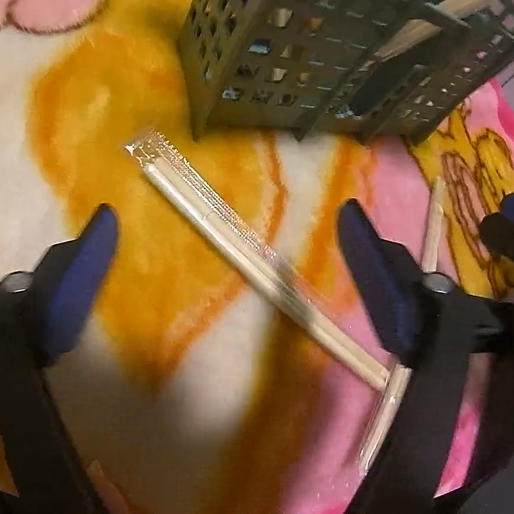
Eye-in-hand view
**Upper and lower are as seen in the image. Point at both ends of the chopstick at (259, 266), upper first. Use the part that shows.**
(140, 134) and (385, 386)

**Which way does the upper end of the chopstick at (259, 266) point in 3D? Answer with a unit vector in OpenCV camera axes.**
[-0.68, -0.72, -0.13]

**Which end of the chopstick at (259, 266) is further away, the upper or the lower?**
Lower

